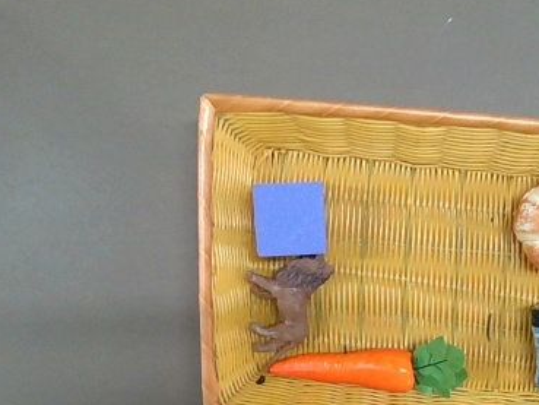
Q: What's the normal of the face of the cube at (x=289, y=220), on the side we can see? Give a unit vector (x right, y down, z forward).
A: x=-0.12, y=-0.03, z=-0.99
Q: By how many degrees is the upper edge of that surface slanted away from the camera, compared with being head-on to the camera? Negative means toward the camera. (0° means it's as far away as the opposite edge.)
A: 0
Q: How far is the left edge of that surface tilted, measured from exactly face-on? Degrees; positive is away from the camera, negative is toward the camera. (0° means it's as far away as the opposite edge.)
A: 5
